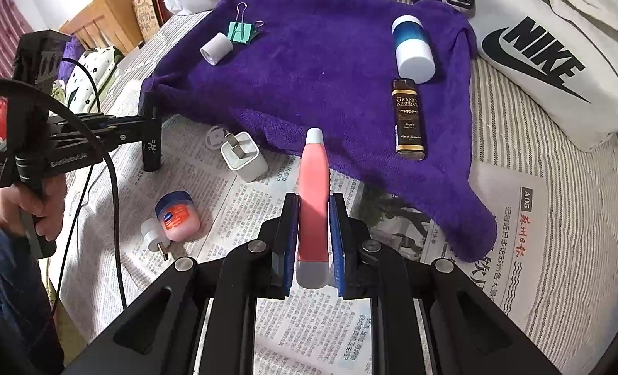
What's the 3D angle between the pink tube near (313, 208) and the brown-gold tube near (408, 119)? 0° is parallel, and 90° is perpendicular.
6°
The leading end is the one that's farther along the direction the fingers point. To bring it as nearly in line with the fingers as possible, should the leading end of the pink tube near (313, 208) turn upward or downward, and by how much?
turn it down by 43°
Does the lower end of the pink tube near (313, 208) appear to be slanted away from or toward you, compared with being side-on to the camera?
toward
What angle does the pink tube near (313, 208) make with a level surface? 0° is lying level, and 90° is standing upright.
3°
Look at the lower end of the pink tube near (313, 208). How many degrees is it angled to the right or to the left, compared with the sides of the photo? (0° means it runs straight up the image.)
left by 1°
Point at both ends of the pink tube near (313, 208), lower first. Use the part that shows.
(312, 289) and (315, 127)
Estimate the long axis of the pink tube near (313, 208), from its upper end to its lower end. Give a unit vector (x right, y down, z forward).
x=-0.03, y=0.94, z=-0.35
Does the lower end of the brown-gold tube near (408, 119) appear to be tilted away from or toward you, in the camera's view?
toward
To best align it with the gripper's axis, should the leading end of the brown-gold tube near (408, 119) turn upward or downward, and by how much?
turn it down by 46°
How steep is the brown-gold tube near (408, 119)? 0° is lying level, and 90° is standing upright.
1°
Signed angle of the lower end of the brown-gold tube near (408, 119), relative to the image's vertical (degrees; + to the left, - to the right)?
-7
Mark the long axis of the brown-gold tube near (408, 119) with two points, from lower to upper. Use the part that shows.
(412, 161) and (401, 78)
